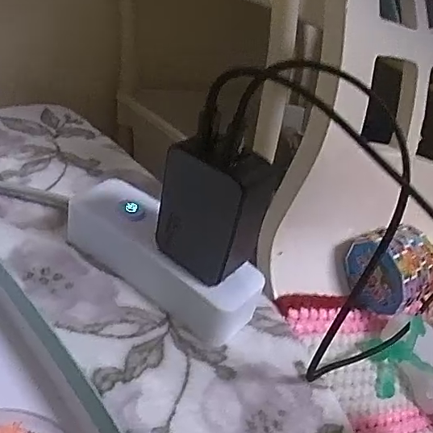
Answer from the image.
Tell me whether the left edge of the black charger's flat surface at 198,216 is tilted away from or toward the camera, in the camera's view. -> away
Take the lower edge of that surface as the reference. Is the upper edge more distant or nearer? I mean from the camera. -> nearer
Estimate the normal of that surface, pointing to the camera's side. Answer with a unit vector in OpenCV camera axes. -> x=-0.48, y=0.38, z=-0.79
